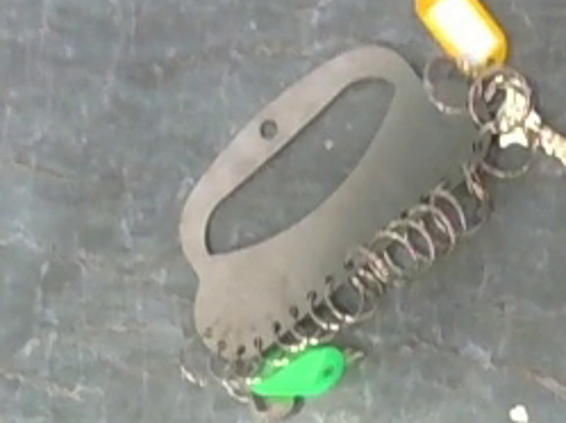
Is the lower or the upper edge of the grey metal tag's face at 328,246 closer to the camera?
lower

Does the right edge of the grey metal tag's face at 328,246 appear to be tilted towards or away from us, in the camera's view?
towards

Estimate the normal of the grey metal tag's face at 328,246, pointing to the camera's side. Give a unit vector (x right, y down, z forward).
(-0.47, -0.27, -0.84)

